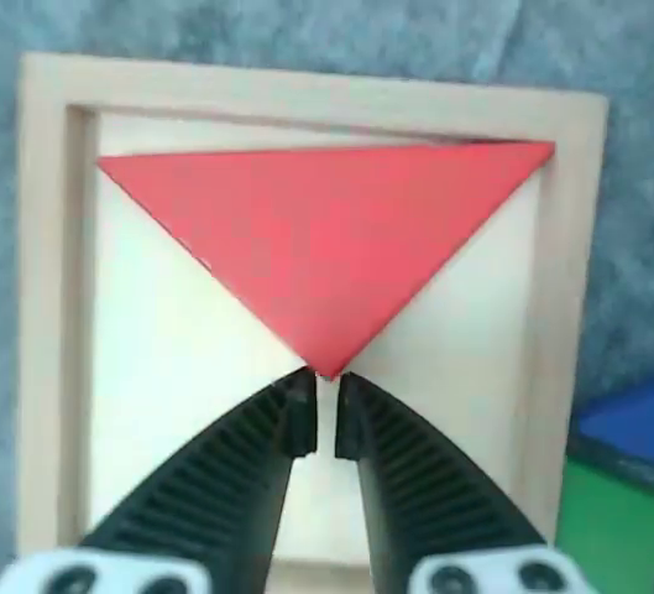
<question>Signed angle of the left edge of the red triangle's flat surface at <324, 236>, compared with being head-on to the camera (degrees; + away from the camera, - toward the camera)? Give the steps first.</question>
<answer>Normal (right, down, forward): [-0.05, 0.10, -0.99]
Result: 3</answer>
